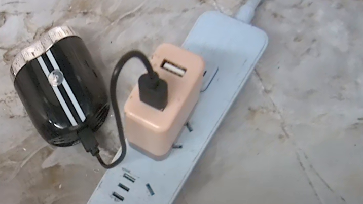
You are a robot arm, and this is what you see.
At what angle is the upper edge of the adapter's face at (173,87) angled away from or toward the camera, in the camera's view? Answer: 29 deg away
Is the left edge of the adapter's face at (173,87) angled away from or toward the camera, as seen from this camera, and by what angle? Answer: 4 deg toward
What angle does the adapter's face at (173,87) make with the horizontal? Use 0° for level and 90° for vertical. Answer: 1 deg
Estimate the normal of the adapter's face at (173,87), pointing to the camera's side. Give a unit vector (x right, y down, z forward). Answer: (0.08, -0.45, -0.89)
